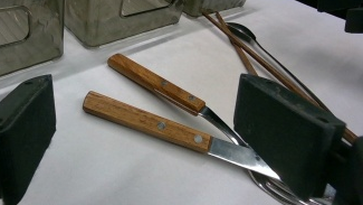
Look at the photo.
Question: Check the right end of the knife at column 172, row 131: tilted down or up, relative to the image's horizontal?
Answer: down

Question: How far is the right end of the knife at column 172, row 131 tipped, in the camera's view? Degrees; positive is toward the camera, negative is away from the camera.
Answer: -8

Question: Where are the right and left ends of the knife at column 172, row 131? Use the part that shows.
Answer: column 280, row 170 and column 84, row 99

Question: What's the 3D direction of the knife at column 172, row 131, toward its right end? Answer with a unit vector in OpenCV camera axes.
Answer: (0.94, 0.32, 0.11)

